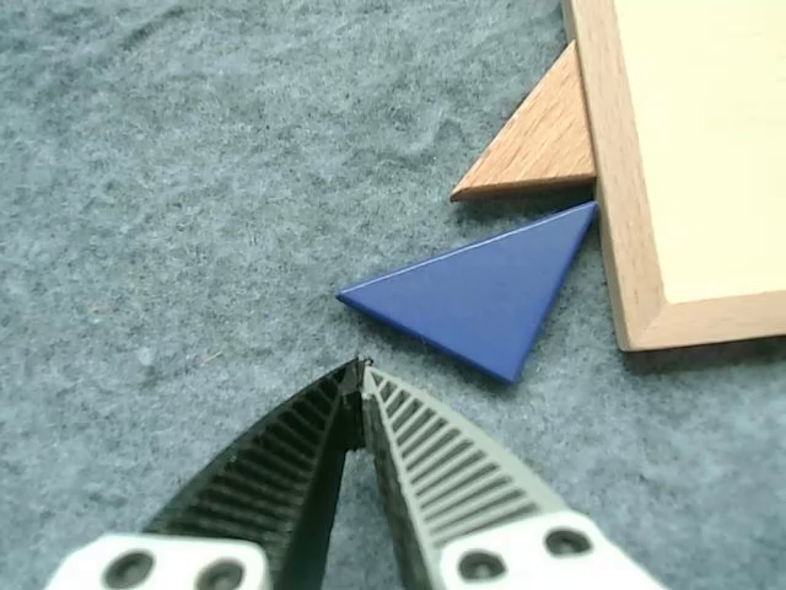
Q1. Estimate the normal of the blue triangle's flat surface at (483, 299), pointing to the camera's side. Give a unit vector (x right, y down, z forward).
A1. (-0.10, -0.14, -0.98)

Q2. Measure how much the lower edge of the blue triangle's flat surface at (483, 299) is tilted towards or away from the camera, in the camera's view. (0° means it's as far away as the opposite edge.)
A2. towards the camera by 8°

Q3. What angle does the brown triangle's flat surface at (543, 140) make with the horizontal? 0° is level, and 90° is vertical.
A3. 4°

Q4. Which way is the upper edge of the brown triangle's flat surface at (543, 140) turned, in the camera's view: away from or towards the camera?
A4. away from the camera

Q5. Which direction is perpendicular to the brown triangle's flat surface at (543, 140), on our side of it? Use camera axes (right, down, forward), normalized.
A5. (-0.05, -0.11, -0.99)

